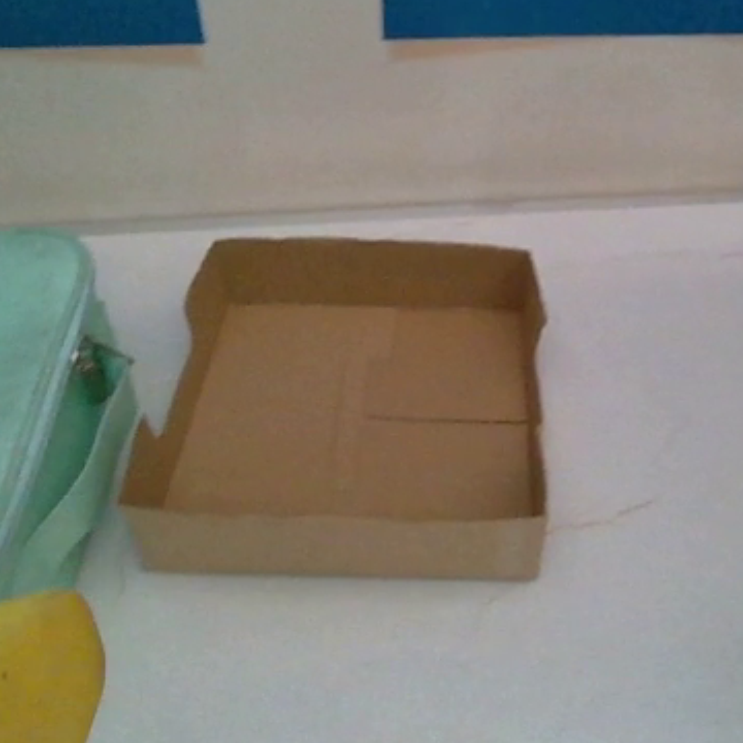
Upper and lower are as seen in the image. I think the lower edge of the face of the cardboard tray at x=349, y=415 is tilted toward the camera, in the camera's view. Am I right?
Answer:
Yes
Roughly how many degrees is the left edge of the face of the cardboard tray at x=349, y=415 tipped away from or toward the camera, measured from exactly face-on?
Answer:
5° away
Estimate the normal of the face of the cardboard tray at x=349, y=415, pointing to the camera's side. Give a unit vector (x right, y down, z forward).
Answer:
(-0.05, -0.67, -0.74)
